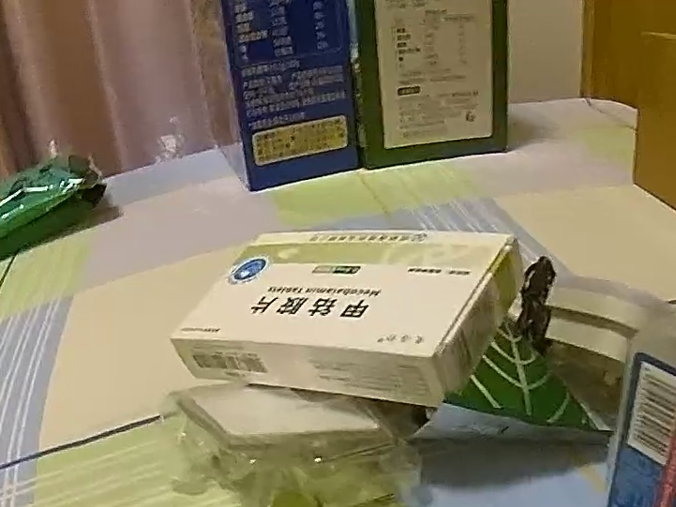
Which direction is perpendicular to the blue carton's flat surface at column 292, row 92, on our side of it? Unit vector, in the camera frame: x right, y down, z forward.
x=0.30, y=0.35, z=-0.89
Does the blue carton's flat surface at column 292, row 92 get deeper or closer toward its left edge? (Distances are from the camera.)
Closer
